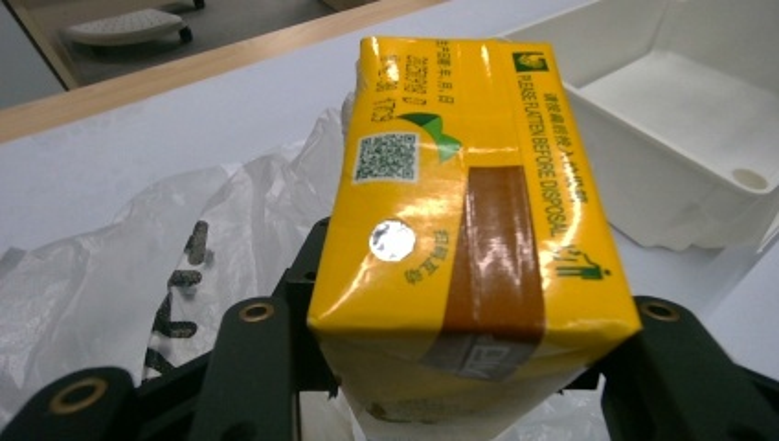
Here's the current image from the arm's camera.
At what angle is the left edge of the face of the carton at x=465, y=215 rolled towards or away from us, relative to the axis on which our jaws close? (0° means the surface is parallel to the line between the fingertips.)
0°
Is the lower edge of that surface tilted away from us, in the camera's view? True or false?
false
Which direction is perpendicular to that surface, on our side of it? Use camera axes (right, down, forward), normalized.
(-0.01, -0.53, -0.85)
